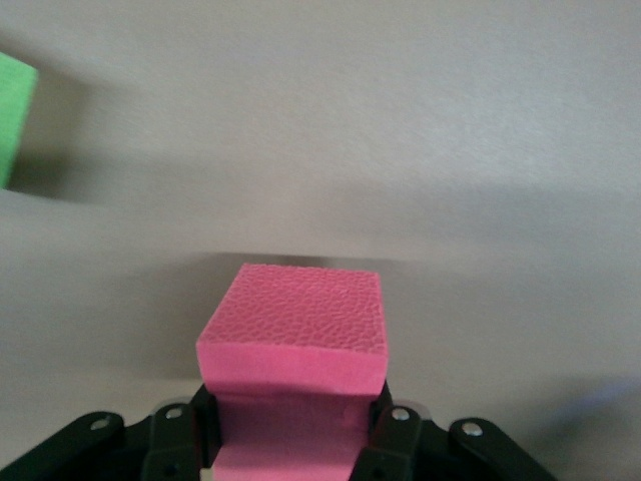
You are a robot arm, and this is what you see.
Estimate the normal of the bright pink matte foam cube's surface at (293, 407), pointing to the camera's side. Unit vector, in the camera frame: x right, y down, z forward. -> x=-0.08, y=0.32, z=-0.94
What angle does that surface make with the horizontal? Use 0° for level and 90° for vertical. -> 13 degrees
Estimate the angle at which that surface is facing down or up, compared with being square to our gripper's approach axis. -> 14 degrees down
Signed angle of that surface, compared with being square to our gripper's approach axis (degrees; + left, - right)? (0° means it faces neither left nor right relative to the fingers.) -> 4
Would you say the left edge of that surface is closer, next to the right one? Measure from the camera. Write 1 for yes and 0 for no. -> 0
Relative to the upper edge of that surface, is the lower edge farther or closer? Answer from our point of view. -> farther
